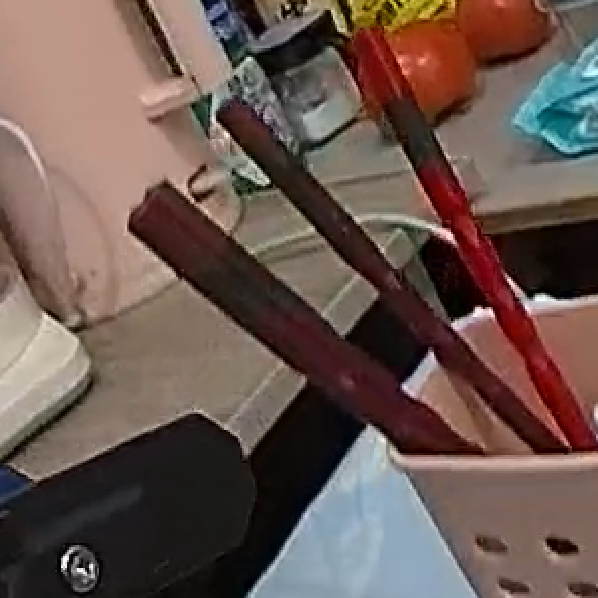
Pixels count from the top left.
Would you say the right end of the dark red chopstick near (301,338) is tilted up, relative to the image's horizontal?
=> No.
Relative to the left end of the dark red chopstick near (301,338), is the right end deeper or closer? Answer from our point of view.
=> Deeper.
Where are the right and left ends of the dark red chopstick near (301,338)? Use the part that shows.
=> (467,471) and (142,200)
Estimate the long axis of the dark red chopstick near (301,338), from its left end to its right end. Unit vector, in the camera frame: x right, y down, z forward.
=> x=0.74, y=0.60, z=0.31
